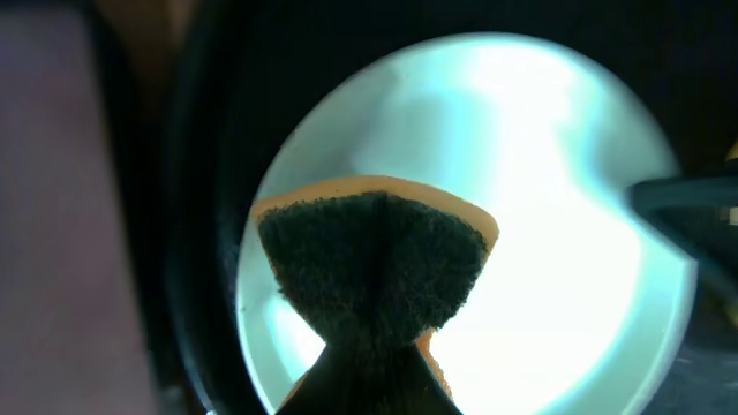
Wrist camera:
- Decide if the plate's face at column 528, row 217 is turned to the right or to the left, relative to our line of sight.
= right
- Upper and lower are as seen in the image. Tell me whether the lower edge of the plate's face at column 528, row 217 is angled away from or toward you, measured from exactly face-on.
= away
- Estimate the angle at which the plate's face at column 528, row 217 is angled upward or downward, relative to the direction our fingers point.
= up by 19 degrees
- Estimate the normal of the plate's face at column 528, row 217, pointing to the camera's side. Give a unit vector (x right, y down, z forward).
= x=0.16, y=0.11, z=-0.98
